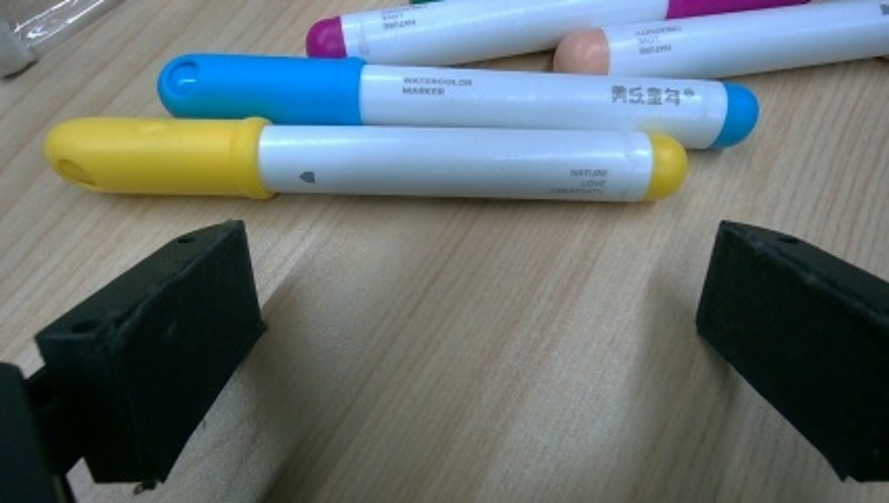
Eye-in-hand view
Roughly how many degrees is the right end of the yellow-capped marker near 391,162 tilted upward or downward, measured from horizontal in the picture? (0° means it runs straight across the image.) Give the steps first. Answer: Ends: right 686,171; left 46,154
Result: 2 deg down
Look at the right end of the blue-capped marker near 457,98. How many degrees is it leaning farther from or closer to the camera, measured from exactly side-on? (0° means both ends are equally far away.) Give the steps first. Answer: Ends: right 759,112; left 158,87
Axis, left to right (right, down, forward): (1.00, 0.04, 0.01)
Result: 2 deg farther
